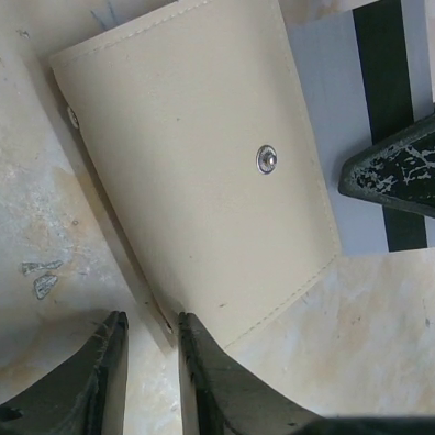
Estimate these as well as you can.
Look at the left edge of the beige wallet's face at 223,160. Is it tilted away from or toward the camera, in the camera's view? toward
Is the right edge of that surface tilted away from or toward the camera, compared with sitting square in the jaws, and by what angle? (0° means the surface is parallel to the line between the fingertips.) 30 degrees away
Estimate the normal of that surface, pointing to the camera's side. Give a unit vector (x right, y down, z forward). (0.62, 0.07, -0.78)
